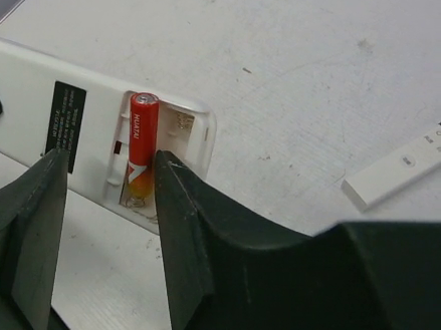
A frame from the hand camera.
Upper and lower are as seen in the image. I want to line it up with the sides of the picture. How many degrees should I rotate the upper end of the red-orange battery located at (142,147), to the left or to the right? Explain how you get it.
Ends: upper (144,93); lower (140,201)
Result: turn it to the left by 2 degrees
